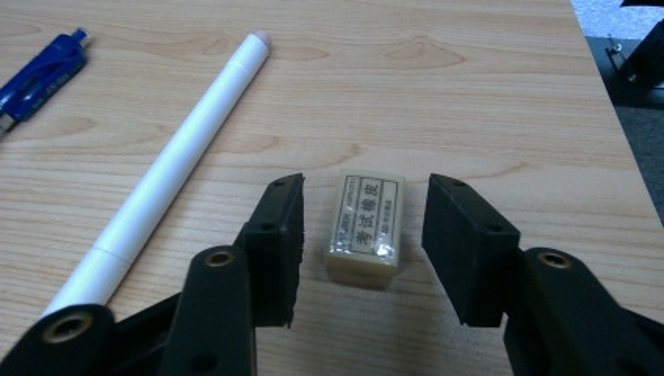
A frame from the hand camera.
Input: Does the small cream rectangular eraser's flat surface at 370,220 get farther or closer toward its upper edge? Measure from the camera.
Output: farther
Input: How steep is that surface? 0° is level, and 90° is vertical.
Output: 2 deg
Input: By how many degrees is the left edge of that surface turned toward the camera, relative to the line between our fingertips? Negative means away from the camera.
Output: -2
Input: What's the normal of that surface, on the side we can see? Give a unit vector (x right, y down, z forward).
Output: x=-0.03, y=-0.55, z=-0.83
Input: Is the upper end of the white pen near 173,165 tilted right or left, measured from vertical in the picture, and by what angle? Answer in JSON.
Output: {"direction": "right", "degrees": 35}
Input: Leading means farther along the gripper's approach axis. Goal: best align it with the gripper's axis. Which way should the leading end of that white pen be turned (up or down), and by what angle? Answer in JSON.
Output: {"turn": "down", "degrees": 40}
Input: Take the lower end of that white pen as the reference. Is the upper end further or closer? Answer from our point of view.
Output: further
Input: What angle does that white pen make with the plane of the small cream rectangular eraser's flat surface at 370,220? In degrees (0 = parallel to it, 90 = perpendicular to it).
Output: 1 deg
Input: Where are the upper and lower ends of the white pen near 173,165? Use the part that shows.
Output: 266,32 and 63,322
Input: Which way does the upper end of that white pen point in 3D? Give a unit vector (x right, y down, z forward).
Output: x=0.31, y=-0.81, z=0.50
